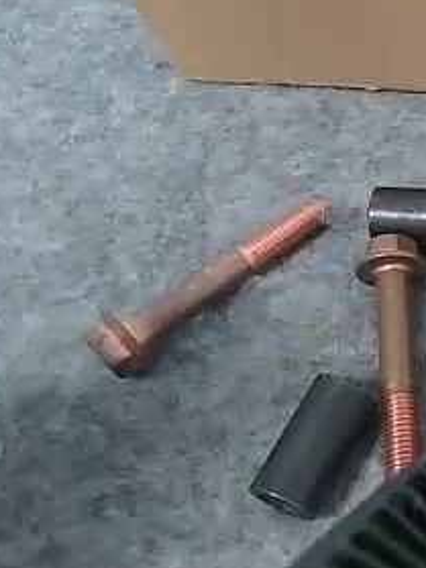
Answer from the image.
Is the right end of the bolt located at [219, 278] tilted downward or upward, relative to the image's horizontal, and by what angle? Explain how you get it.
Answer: Ends: right [327, 205]; left [102, 358]
Result: up by 34 deg
